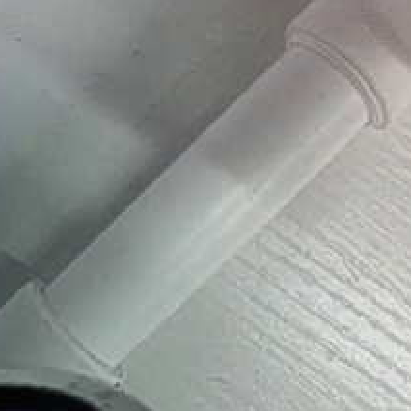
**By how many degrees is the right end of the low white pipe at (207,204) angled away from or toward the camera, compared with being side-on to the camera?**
1° away from the camera

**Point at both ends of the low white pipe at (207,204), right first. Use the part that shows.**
(340,71) and (73,335)

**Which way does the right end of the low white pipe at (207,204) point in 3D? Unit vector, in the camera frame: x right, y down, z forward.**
(0.71, -0.70, 0.02)

